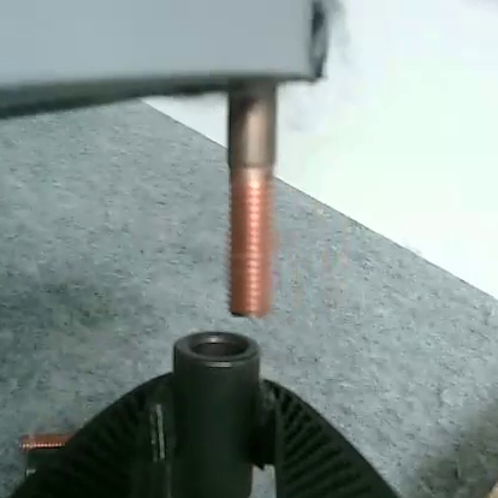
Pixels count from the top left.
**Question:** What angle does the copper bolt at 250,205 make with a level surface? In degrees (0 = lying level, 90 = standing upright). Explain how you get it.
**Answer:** Ends: upper 253,85; lower 248,316
Axis, lower to upper (right, down, forward): [0.02, -1.00, 0.02]
Up: [0.24, -0.84, -0.49]
Result: 56 degrees

